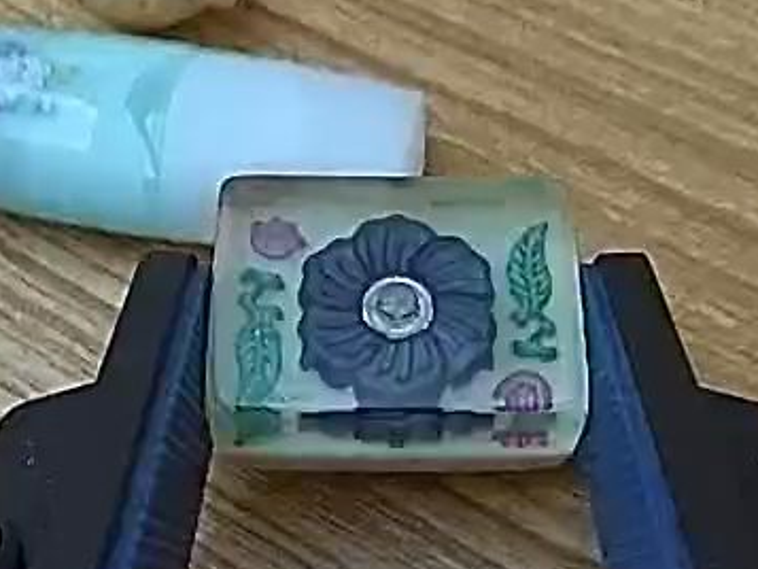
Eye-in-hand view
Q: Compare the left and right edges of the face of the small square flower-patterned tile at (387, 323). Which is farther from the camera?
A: left
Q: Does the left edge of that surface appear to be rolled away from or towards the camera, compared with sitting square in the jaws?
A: away
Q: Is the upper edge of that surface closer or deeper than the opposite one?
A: deeper
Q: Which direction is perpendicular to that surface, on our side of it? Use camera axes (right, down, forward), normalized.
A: x=-0.15, y=-0.38, z=-0.91
